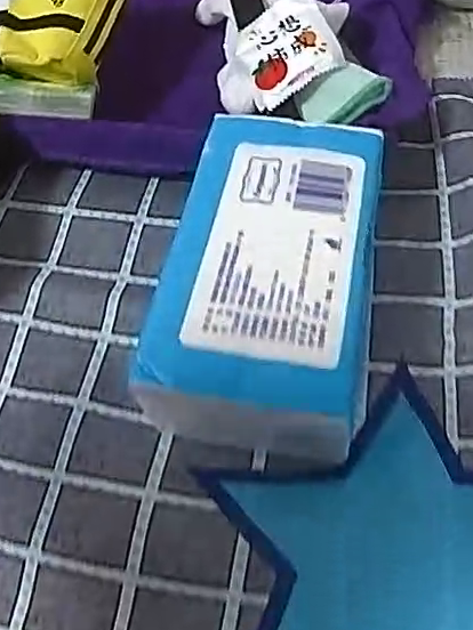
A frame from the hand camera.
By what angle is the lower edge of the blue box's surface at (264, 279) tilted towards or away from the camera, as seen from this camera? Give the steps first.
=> Normal (right, down, forward): x=-0.06, y=-0.50, z=-0.86
Result: Towards by 33 deg.
